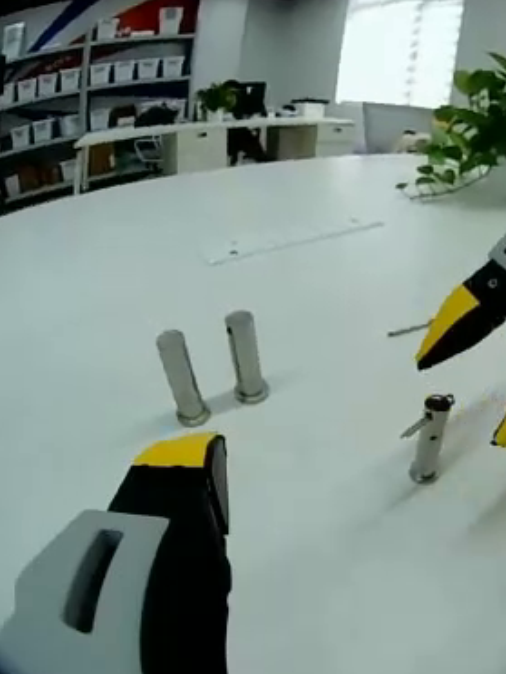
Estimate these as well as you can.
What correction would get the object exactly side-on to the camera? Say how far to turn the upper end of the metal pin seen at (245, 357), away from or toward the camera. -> Turn it away from the camera by 37 degrees
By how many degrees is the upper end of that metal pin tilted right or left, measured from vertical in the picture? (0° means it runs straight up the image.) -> Left by 9 degrees
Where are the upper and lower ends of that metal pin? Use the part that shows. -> (238, 310) and (254, 403)
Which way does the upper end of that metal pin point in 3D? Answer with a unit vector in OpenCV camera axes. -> [-0.10, -0.83, -0.56]
